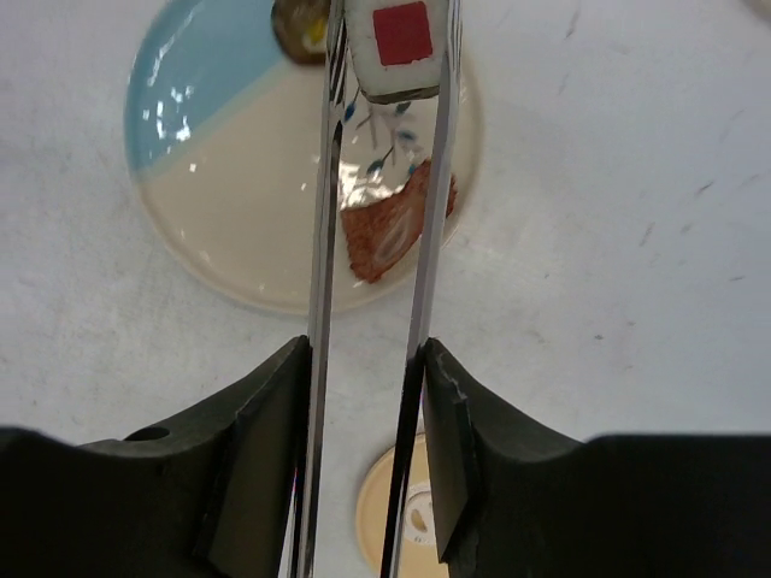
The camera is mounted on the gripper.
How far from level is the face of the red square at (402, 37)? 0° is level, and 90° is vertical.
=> 4 degrees.
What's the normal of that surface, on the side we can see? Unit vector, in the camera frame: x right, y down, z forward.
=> [-0.07, 0.13, -0.99]
